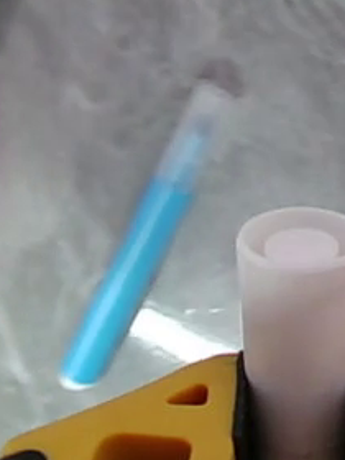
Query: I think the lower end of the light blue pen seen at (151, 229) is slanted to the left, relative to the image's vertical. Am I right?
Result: yes
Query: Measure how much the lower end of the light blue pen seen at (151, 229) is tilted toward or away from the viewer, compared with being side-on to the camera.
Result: 25° away
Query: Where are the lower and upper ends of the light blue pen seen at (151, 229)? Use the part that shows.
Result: (76, 392) and (230, 62)
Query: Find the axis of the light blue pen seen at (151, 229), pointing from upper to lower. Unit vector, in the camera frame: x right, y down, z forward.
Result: x=-0.40, y=0.83, z=0.38
